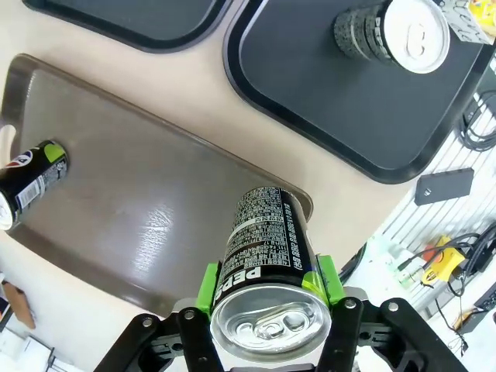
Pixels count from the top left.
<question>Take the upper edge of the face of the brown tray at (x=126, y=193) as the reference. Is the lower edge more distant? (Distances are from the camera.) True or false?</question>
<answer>true</answer>
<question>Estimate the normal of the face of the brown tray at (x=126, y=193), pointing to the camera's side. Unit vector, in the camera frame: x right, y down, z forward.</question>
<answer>[0.01, 0.47, -0.88]</answer>
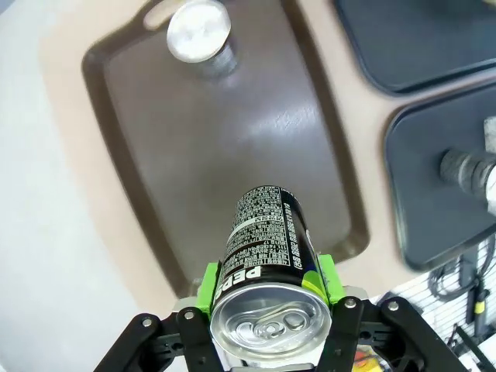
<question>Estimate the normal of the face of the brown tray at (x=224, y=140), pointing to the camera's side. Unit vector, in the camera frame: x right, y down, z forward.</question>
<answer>[-0.03, 0.25, -0.97]</answer>
